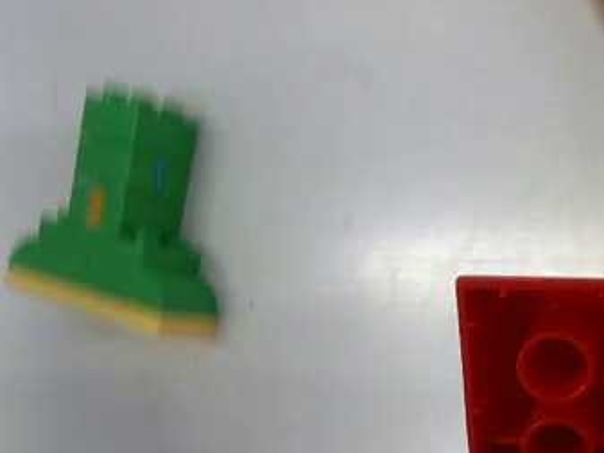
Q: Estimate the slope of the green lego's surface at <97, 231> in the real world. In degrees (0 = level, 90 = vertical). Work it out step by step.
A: Normal (right, down, forward): x=-0.60, y=-0.14, z=-0.79
Up: x=-0.63, y=-0.14, z=-0.77
Result: 2°.
